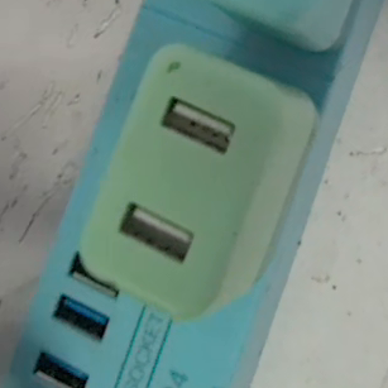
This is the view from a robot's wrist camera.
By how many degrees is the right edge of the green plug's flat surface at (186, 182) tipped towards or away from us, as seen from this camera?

17 deg towards

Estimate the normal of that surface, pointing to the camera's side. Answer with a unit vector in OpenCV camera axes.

(-0.29, 0.07, -0.96)

